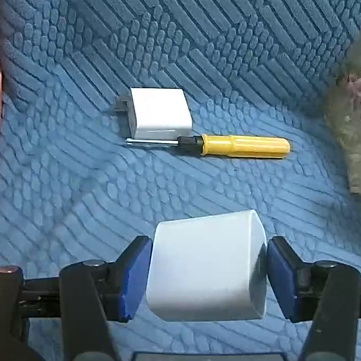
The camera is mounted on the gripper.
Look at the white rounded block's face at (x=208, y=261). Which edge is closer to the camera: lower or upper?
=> the lower edge
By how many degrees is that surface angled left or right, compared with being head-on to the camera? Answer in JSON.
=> {"direction": "left", "degrees": 15}
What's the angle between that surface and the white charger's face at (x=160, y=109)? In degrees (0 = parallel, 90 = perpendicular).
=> 31 degrees
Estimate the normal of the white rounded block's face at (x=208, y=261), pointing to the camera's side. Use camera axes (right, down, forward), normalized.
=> x=-0.29, y=-0.56, z=-0.78
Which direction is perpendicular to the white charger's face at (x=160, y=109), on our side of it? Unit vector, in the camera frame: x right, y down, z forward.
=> x=0.24, y=-0.55, z=-0.80
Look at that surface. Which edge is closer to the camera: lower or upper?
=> the lower edge
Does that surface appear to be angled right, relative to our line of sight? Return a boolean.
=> true
